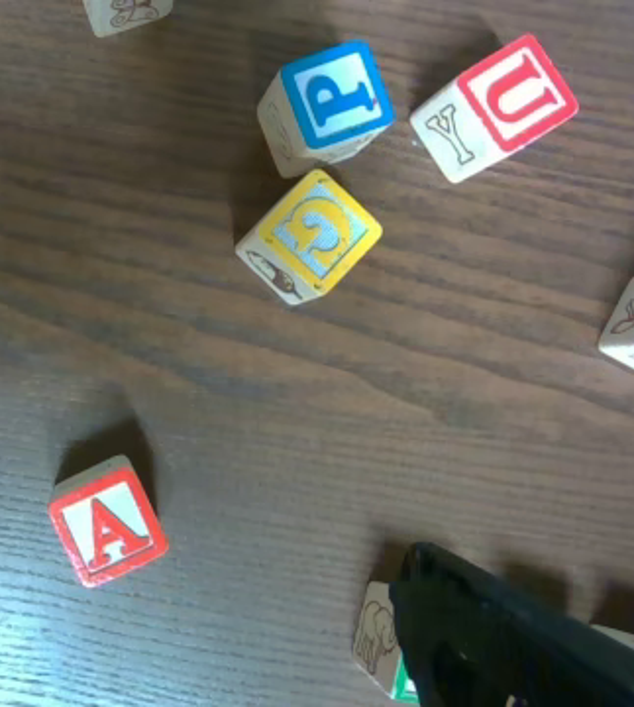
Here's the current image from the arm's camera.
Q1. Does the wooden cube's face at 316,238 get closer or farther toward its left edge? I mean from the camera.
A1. closer

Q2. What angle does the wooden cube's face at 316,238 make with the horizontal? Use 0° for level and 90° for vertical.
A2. 1 degree

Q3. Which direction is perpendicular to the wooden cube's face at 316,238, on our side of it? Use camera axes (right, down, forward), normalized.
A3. [0.32, -0.03, -0.95]

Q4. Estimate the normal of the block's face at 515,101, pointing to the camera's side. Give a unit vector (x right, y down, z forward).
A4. [0.33, -0.03, -0.94]

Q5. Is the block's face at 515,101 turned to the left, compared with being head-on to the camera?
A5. nope

